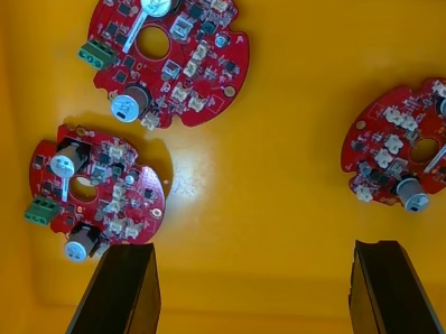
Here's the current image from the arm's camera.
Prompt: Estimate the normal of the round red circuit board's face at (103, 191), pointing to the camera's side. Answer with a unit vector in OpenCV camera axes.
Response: [-0.22, 0.54, -0.81]

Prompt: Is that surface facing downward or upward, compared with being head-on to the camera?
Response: downward

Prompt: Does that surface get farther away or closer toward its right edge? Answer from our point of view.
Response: closer

